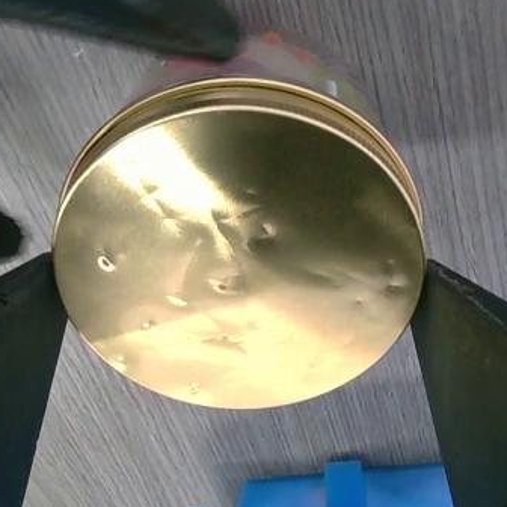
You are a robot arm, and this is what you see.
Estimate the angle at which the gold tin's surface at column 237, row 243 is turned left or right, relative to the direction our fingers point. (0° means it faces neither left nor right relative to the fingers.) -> Left by 3°
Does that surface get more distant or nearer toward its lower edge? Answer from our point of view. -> More distant
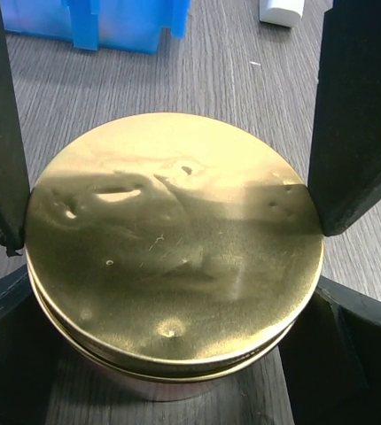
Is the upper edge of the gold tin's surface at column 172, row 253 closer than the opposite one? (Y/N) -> N
